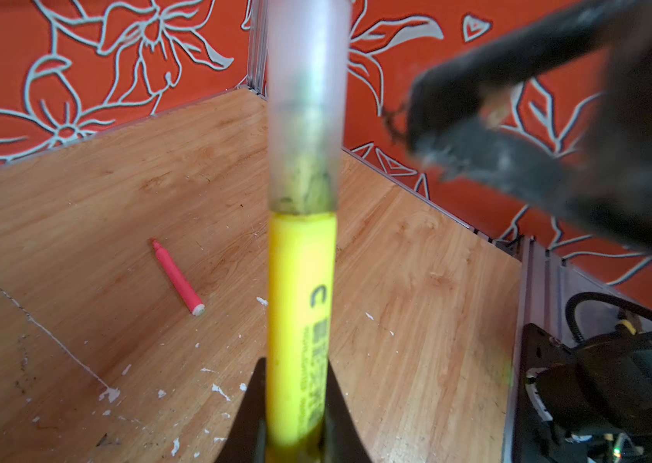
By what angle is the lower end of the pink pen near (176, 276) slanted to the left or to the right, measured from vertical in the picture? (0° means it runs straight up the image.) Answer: to the right by 32 degrees
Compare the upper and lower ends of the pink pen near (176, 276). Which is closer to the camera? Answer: the lower end
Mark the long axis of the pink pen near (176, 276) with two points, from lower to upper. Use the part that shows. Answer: (200, 314) and (151, 238)
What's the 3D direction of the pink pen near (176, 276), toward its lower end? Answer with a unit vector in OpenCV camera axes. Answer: [0.71, 0.65, -0.27]
